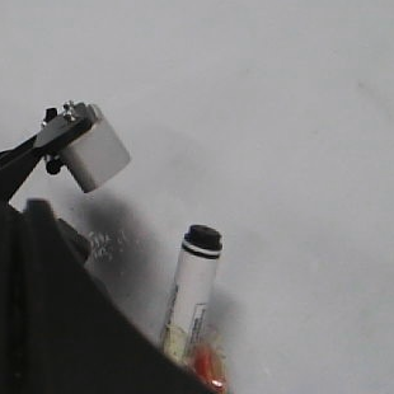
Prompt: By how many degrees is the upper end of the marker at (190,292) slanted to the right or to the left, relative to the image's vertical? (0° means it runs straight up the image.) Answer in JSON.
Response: {"direction": "right", "degrees": 13}

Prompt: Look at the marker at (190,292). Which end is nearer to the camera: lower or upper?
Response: Upper

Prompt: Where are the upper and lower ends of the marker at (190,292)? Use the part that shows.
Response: (205,226) and (173,361)

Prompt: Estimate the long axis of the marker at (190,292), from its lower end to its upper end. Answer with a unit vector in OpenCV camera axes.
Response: [0.25, -0.96, -0.10]

